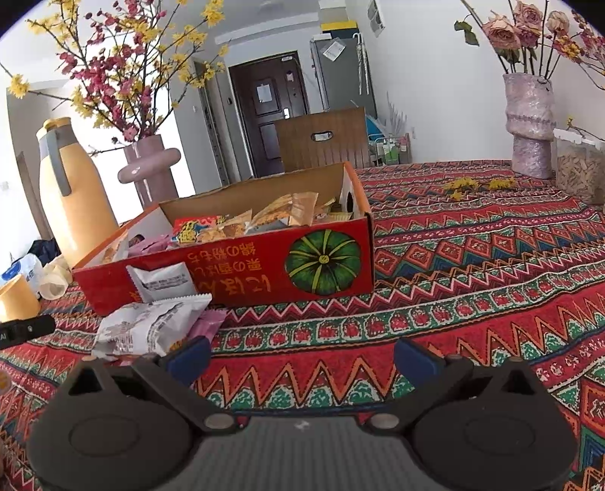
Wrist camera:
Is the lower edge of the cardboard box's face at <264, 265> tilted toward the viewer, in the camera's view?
nope

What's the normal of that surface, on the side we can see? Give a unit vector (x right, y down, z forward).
x=-0.06, y=0.49, z=-0.87

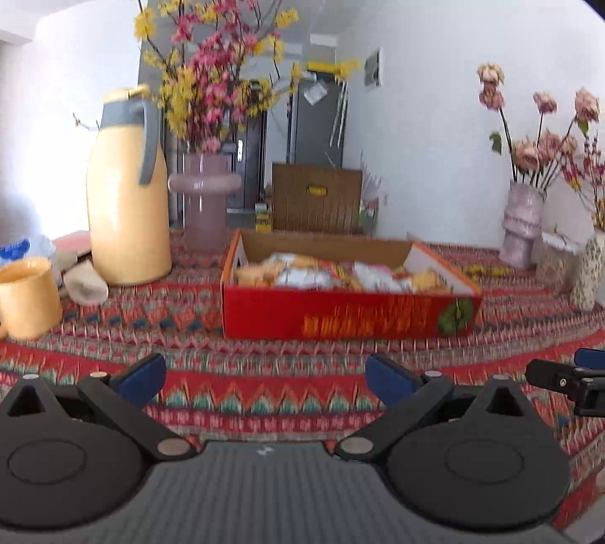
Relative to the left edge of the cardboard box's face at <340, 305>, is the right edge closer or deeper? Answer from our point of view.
deeper

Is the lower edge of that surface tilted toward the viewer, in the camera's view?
nope

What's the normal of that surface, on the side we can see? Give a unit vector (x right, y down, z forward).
x=0.11, y=0.42, z=-0.90

